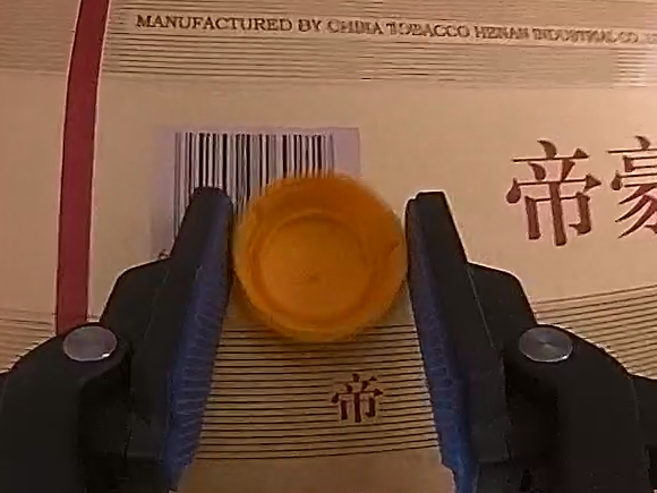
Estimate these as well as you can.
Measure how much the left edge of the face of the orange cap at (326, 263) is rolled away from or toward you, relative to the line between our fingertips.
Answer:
toward by 3 degrees
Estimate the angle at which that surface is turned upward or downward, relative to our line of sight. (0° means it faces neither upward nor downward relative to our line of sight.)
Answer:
down by 9 degrees
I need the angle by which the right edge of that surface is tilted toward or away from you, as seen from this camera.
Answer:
away by 4 degrees
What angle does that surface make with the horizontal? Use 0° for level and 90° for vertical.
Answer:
21 degrees
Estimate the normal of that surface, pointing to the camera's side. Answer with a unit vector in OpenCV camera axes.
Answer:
x=0.08, y=0.13, z=-0.99
